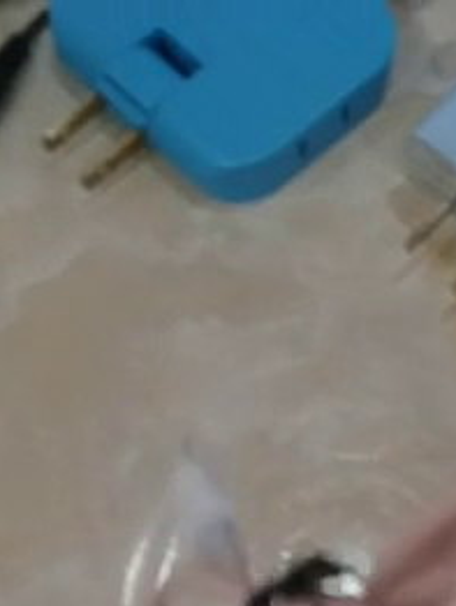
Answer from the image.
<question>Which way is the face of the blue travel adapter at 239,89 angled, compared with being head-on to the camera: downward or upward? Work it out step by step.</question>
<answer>Normal (right, down, forward): (-0.02, -0.41, -0.91)
Result: up</answer>
